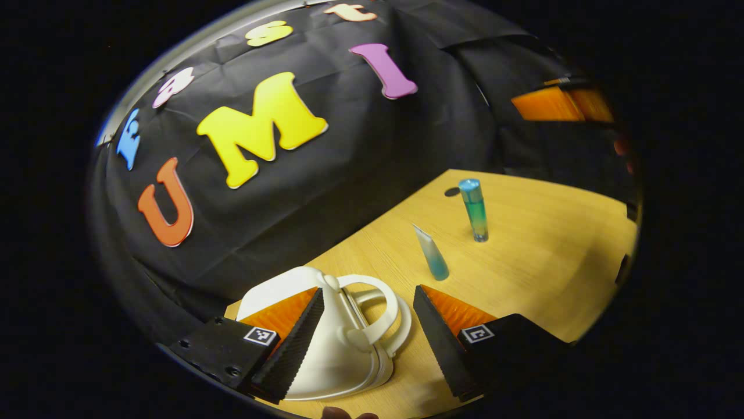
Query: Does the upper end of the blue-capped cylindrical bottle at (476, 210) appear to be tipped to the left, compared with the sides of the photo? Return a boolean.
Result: true
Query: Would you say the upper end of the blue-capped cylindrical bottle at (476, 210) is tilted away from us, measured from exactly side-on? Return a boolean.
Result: false
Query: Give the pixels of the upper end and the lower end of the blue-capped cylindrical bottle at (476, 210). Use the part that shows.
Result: (468, 178) and (482, 241)
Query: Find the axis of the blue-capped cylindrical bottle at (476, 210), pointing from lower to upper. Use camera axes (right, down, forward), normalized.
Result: x=-0.50, y=-0.71, z=-0.49
